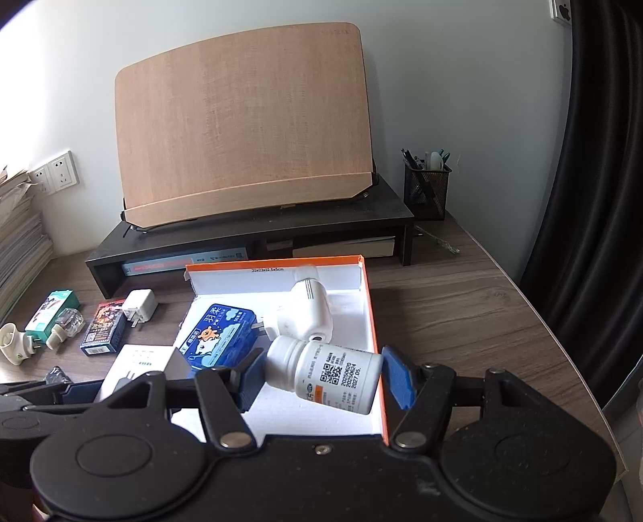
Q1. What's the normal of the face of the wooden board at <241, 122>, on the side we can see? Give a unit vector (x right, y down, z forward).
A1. (0.06, 0.32, -0.95)

